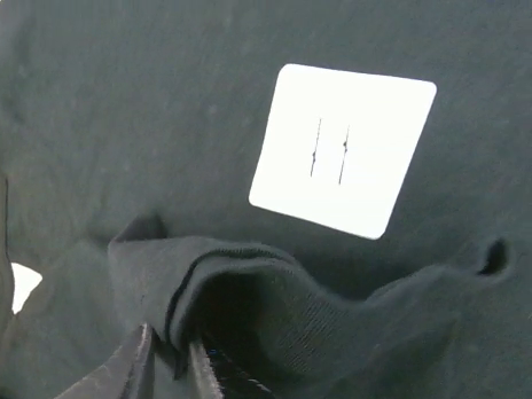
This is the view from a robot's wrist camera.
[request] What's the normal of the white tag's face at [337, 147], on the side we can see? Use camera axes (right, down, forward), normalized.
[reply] x=-0.34, y=0.04, z=-0.94
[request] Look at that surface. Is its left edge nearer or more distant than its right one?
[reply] more distant
